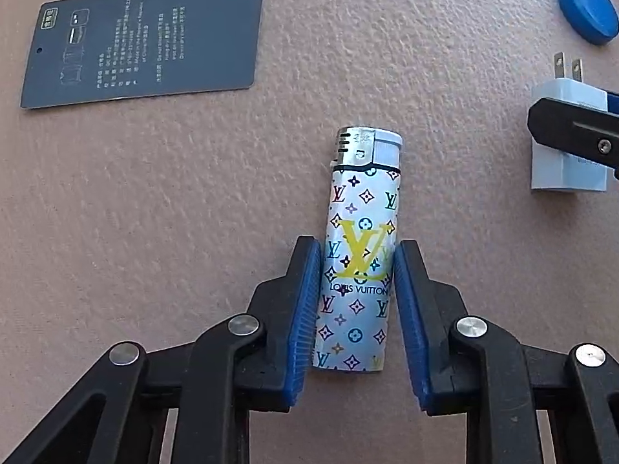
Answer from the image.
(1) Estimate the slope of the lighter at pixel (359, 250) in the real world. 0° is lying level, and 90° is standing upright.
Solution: 2 degrees
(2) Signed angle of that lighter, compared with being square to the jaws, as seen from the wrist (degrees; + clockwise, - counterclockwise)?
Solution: 7
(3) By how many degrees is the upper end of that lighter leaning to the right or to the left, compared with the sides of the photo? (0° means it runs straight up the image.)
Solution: To the right by 6 degrees
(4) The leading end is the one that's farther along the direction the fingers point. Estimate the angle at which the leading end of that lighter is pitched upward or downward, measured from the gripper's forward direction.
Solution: Upward by 56 degrees
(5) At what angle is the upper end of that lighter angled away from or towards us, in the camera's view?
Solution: Away from us by 4 degrees
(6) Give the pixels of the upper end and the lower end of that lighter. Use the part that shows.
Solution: (372, 127) and (346, 372)
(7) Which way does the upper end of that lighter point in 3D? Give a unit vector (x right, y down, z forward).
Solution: x=0.13, y=-0.99, z=0.09
